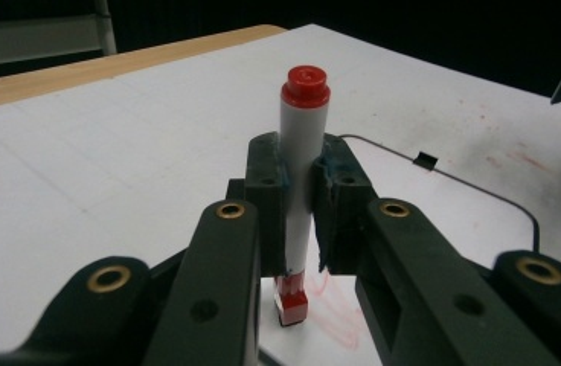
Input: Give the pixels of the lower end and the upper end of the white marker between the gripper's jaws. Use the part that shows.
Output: (290, 326) and (306, 66)
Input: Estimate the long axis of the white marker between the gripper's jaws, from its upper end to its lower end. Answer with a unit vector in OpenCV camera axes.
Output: x=-0.02, y=0.87, z=0.49
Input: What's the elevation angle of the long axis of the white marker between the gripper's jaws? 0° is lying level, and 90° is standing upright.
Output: 79 degrees
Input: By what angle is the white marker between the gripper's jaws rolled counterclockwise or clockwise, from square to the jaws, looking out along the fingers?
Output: 1 degree clockwise
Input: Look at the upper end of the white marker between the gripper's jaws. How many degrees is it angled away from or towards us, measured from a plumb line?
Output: 7 degrees away from us
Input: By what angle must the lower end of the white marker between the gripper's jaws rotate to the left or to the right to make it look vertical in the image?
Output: turn it 3 degrees to the right
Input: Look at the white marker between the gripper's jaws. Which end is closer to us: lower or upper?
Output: the upper end
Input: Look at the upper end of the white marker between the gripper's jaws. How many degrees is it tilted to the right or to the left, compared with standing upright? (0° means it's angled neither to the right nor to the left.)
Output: 8 degrees to the left
